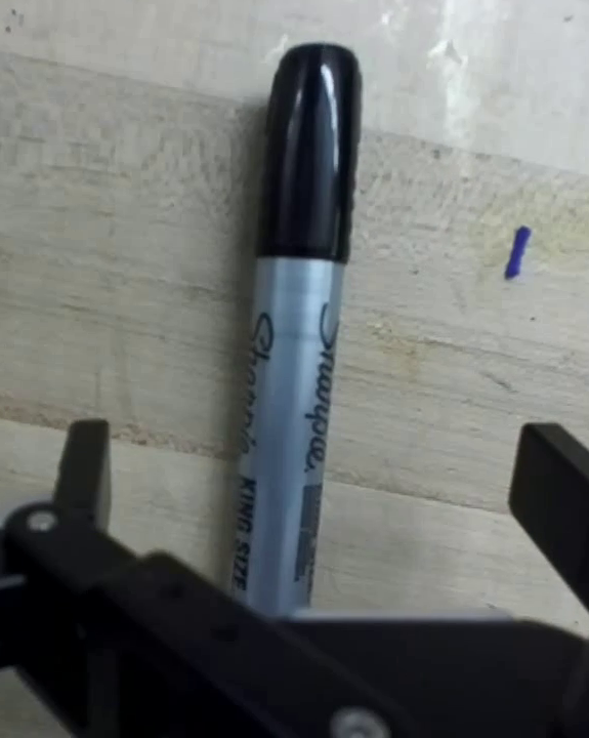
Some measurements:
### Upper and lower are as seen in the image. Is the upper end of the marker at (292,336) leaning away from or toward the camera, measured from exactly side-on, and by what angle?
Toward the camera by 1 degree.

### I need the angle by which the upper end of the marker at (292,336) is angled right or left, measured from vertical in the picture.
Right by 6 degrees.

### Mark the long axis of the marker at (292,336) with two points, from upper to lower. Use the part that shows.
(321,44) and (264,614)

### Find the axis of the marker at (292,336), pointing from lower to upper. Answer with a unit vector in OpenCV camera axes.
x=0.10, y=-0.99, z=-0.05

